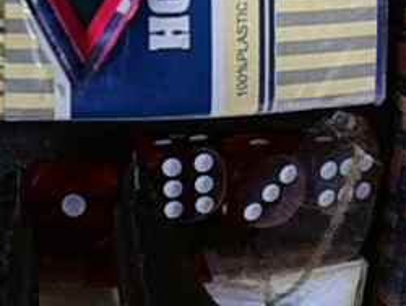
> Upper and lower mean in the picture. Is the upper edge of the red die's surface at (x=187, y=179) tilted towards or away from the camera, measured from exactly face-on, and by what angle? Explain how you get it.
Normal (right, down, forward): [0.24, 0.19, -0.95]
Result: towards by 14°
